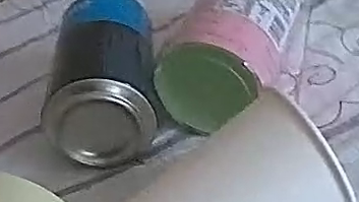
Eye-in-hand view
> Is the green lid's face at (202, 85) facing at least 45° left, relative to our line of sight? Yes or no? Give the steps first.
Normal (right, down, forward): (-0.38, 0.55, -0.74)
Result: no
